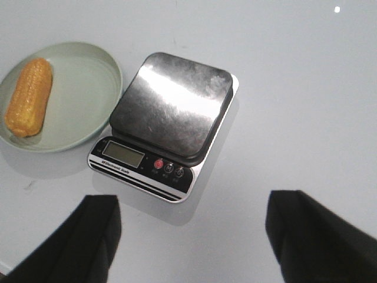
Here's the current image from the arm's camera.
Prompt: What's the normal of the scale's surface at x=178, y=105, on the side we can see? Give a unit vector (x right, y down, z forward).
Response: (-0.08, -0.44, -0.89)

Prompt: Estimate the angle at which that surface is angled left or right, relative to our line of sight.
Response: left by 8 degrees

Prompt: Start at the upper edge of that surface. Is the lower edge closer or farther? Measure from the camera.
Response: closer

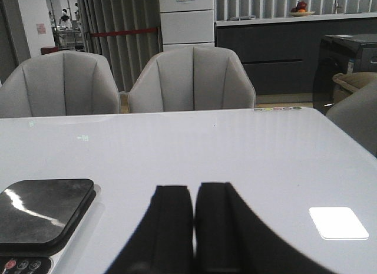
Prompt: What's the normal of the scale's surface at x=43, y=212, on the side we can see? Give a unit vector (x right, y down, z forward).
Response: (-0.06, -0.92, -0.40)

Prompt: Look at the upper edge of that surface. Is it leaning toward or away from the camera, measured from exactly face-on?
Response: away

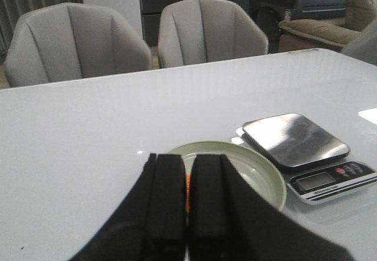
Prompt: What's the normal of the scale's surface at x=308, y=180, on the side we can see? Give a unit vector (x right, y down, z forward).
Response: (0.01, -0.80, -0.60)

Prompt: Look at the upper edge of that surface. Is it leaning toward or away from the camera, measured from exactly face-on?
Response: away

